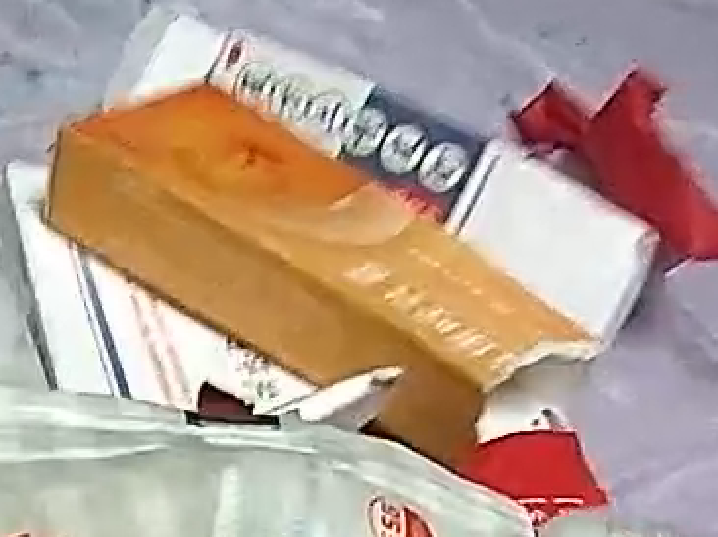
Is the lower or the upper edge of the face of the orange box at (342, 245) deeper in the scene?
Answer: upper
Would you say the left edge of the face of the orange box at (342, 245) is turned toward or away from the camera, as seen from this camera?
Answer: toward
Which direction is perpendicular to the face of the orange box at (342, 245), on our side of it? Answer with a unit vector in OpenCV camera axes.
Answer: x=0.33, y=-0.83, z=-0.45
